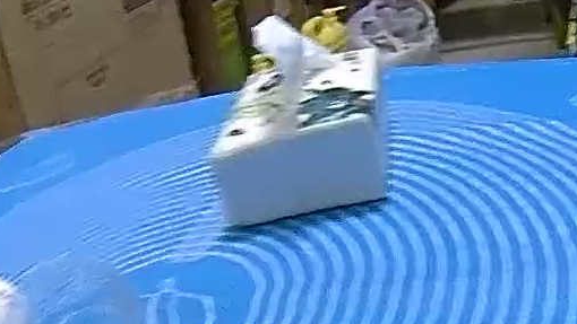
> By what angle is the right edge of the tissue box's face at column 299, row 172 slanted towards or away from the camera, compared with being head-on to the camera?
7 degrees towards the camera
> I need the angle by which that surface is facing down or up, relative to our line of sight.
22 degrees down
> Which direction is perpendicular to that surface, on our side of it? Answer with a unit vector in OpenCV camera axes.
x=-0.12, y=0.36, z=-0.92
